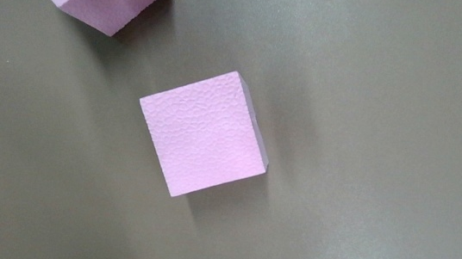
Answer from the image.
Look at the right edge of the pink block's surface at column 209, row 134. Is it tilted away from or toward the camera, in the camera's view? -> toward
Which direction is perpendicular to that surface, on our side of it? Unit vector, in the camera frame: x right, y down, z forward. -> x=-0.15, y=0.01, z=-0.99
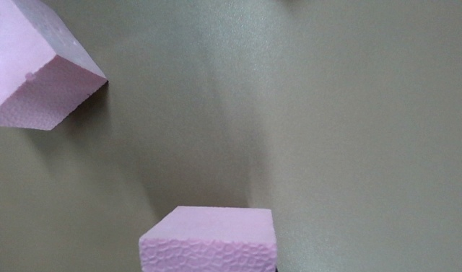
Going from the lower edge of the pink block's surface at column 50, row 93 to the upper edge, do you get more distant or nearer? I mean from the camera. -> nearer
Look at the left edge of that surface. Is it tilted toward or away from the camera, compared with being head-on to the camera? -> toward
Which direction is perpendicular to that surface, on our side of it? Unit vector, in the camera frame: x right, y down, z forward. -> x=0.63, y=0.78, z=-0.06
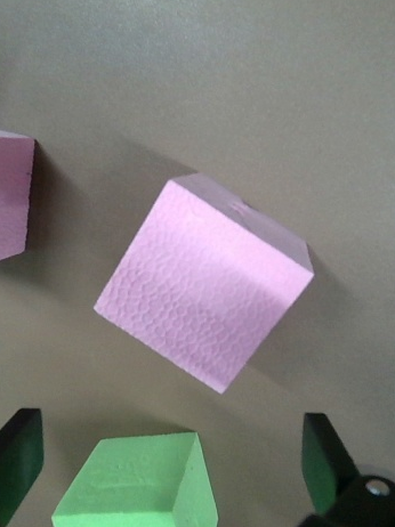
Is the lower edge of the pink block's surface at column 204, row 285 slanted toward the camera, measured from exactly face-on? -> no
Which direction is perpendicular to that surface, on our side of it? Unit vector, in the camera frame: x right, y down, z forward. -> x=-0.18, y=0.26, z=-0.95
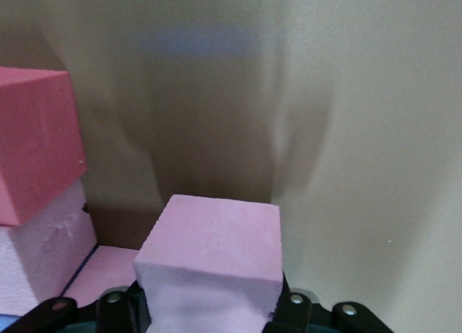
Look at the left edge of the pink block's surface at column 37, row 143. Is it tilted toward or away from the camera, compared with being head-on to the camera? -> toward
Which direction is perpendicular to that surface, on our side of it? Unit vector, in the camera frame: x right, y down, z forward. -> x=0.99, y=0.09, z=-0.06
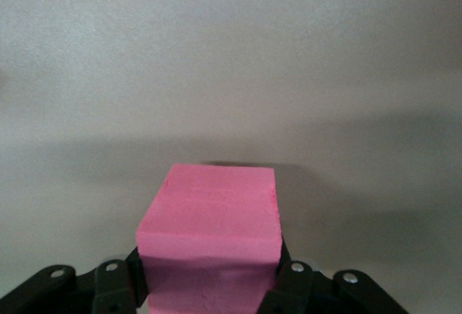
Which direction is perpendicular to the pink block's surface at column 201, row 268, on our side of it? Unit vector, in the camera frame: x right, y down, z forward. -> x=-0.06, y=0.39, z=-0.92
